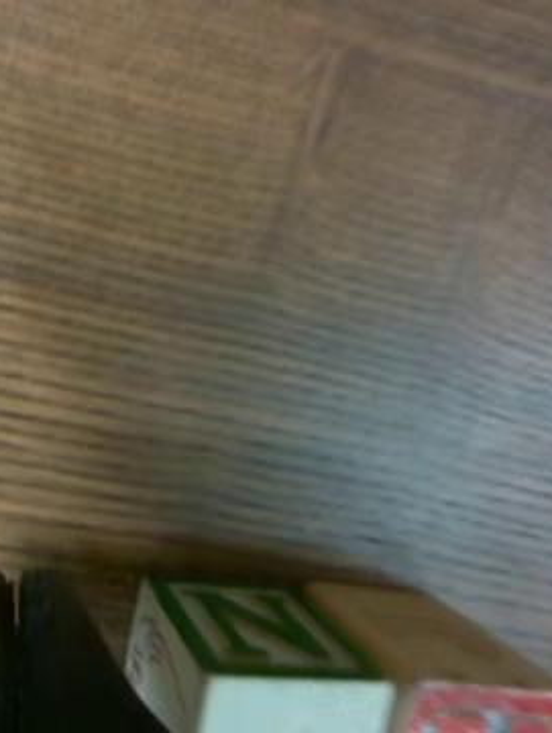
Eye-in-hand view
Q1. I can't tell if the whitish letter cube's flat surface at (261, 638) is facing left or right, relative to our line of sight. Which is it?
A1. Right

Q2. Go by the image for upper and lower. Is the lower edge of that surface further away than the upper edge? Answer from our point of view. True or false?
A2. False

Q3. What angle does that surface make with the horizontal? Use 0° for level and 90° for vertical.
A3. 88 degrees

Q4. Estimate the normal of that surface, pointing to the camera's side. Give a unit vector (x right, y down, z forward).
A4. x=0.16, y=-0.98, z=-0.14

